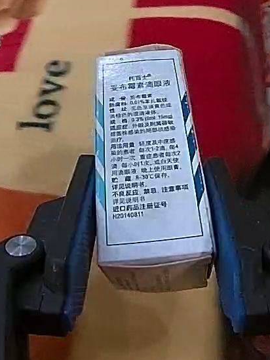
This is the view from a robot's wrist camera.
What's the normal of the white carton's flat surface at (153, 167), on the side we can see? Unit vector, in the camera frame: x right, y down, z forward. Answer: x=-0.11, y=-0.44, z=-0.89
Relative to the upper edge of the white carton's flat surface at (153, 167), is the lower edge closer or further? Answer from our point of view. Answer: Closer.
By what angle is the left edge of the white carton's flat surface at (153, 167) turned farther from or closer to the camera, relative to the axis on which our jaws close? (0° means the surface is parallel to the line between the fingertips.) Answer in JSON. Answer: {"direction": "farther", "degrees": 6}
